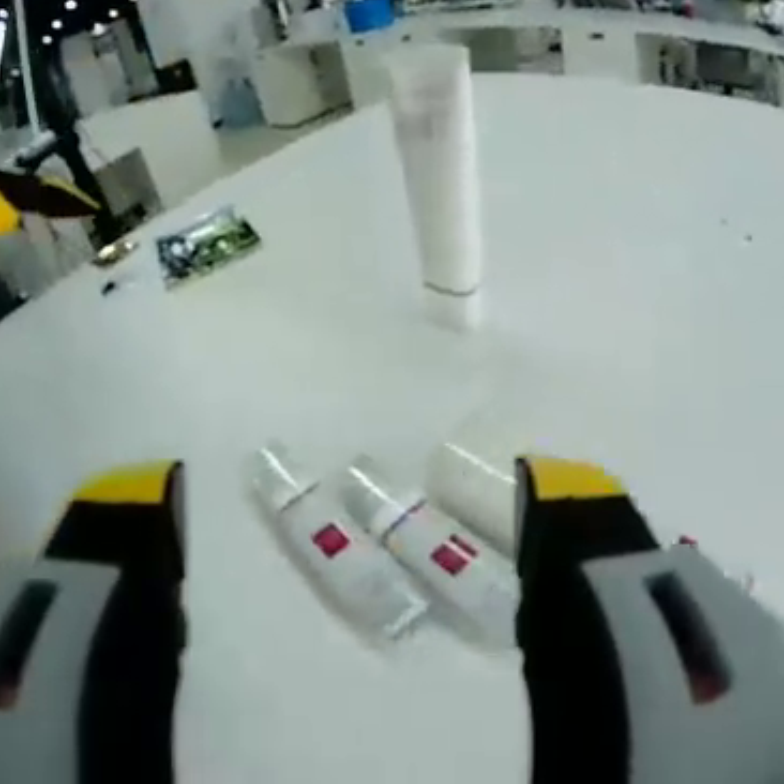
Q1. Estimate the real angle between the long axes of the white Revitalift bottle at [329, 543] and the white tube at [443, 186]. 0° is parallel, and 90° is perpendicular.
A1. 90°

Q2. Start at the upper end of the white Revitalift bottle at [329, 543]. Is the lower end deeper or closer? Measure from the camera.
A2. closer

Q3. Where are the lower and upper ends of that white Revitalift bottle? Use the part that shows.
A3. [410, 626] and [254, 453]

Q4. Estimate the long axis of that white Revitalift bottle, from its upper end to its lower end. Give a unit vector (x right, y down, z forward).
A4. (0.66, 0.49, -0.57)

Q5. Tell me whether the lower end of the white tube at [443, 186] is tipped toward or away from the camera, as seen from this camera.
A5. away from the camera

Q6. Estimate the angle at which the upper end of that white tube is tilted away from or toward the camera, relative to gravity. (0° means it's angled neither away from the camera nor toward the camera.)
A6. away from the camera by 1°

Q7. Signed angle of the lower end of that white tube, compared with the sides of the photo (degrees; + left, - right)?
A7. -7

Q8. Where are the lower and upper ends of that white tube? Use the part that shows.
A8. [456, 329] and [422, 43]

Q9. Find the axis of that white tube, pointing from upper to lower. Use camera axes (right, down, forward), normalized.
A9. (0.14, 0.66, 0.74)

